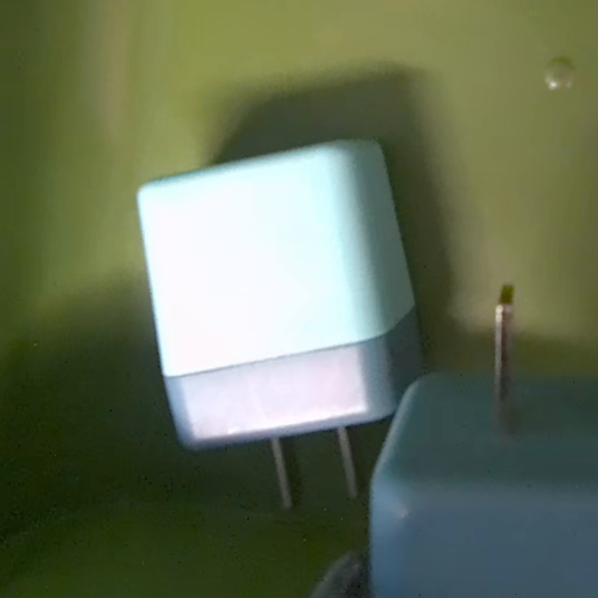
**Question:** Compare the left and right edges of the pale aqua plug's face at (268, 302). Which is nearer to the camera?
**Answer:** right

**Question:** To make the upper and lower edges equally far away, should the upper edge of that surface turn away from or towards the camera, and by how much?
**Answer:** turn it away from the camera by 11 degrees

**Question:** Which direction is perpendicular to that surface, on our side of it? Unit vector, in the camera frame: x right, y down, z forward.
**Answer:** [-0.27, 0.18, -0.95]

